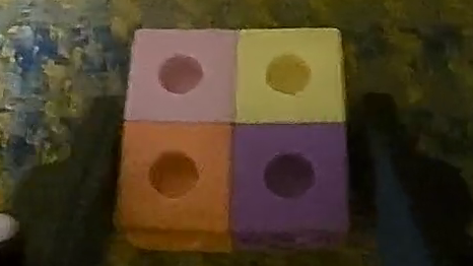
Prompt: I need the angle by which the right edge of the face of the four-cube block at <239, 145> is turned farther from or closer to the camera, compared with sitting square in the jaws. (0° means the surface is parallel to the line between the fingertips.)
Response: closer by 2 degrees

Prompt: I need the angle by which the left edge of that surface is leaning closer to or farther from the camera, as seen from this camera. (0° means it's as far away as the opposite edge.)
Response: farther by 2 degrees

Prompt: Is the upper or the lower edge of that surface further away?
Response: upper

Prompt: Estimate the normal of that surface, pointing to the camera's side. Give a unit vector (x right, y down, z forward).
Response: (-0.03, -0.34, -0.94)

